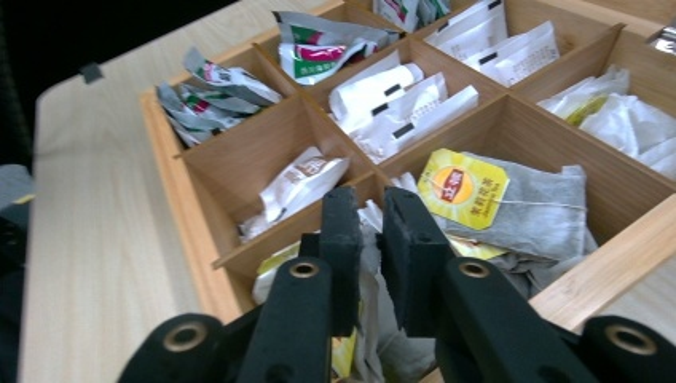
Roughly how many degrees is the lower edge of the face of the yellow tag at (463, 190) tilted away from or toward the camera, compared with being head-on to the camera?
19 degrees toward
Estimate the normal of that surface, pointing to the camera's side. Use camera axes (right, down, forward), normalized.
(-0.20, -0.32, -0.93)
